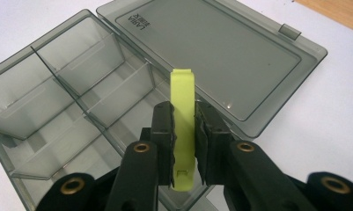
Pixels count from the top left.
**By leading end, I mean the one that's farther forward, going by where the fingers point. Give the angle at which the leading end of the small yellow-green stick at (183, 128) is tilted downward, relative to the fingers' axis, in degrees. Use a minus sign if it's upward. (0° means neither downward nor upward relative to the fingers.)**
-75

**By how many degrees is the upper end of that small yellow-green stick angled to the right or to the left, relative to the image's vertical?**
To the left by 2°.

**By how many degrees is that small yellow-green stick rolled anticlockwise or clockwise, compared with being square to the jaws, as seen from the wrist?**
Anticlockwise by 3°.

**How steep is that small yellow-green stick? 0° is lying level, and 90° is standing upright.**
27°.

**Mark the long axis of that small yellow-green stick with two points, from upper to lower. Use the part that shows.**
(181, 69) and (186, 191)

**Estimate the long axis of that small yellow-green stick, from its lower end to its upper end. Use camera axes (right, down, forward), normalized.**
[-0.04, -1.00, -0.05]

